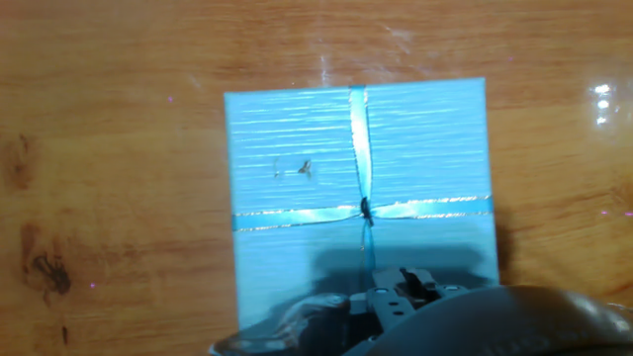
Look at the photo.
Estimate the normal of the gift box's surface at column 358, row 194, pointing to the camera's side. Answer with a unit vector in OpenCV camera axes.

(-0.03, -0.01, -1.00)

